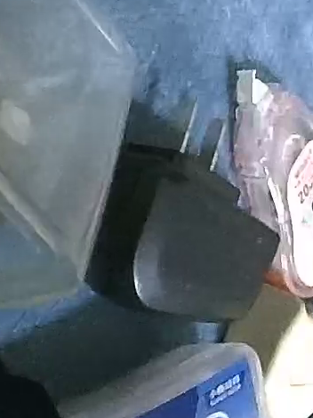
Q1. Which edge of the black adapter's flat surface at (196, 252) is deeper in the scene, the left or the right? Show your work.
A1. Normal (right, down, forward): (0.64, 0.17, -0.75)
Result: the right edge

